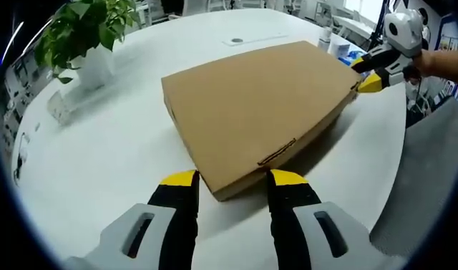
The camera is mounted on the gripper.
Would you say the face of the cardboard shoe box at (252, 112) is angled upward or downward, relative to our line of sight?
Upward

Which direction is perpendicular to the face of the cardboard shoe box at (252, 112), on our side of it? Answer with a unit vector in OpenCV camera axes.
[-0.02, -0.53, -0.85]

